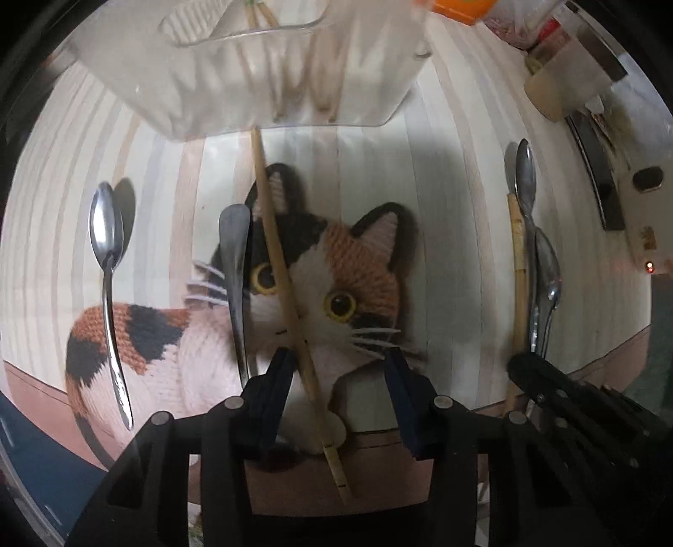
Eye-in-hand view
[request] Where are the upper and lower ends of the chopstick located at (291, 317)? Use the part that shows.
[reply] (253, 127) and (350, 501)
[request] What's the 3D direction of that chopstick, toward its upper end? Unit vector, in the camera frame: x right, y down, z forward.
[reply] (-0.24, -0.97, 0.05)
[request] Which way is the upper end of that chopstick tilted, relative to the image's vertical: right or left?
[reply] left
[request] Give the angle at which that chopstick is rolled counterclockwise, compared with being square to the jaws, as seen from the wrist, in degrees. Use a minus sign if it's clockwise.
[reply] 15
